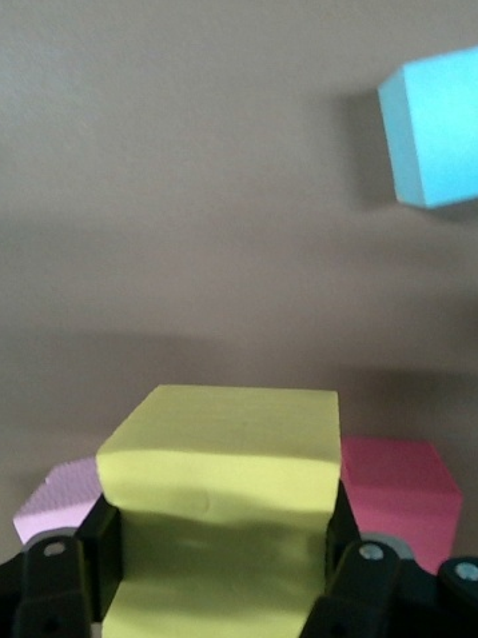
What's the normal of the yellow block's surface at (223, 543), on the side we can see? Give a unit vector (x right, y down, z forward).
x=-0.11, y=0.19, z=-0.98
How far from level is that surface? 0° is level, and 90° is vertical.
4°
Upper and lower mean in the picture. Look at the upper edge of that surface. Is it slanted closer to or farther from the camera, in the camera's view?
Closer to the camera
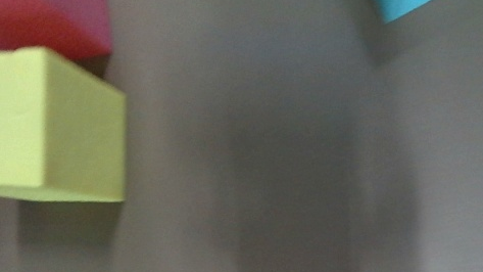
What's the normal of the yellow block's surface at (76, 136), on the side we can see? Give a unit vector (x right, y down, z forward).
x=0.94, y=-0.06, z=-0.32
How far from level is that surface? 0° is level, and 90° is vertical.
89°
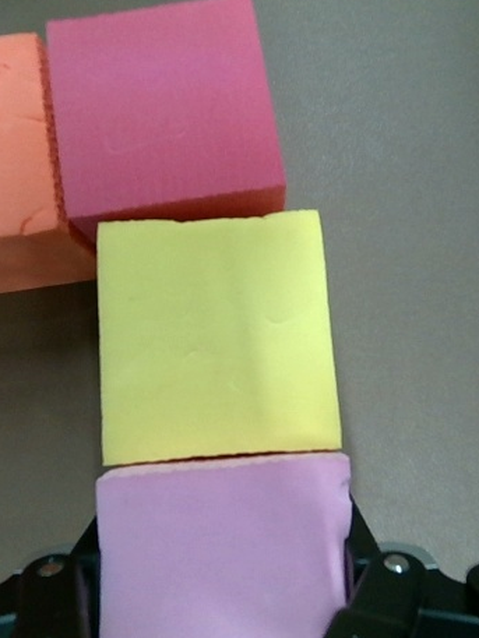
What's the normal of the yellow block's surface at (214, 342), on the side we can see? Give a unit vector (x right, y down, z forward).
x=-0.03, y=-0.12, z=-0.99
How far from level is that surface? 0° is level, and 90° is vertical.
1°
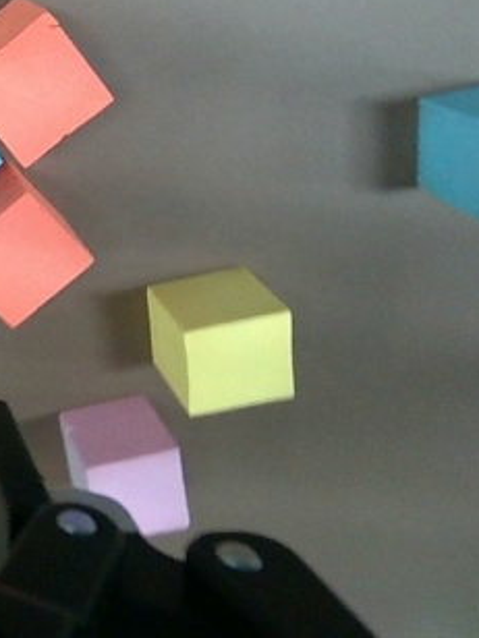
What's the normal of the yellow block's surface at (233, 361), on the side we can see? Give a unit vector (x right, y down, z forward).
x=0.42, y=0.47, z=-0.77
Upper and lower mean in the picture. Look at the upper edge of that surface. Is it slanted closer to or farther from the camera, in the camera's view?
Closer to the camera
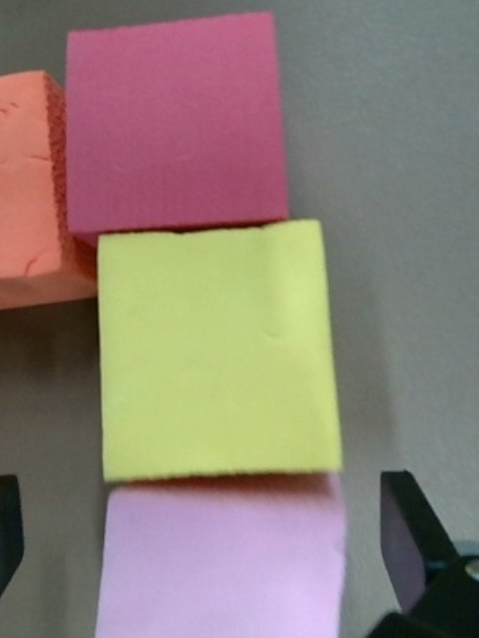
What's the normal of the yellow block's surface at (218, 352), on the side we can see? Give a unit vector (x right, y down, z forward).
x=-0.10, y=-0.07, z=-0.99
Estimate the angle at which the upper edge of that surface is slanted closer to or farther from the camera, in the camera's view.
1° farther from the camera
